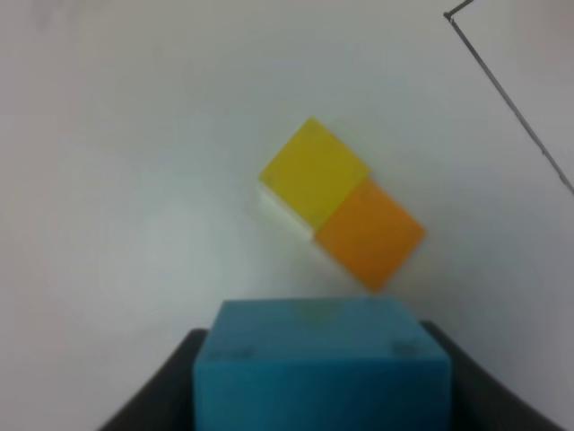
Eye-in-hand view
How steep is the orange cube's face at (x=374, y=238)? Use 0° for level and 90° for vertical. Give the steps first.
Normal (right, down, forward): x=0.24, y=0.11, z=-0.97
Up: x=0.02, y=-0.09, z=-1.00
Result: 17°.
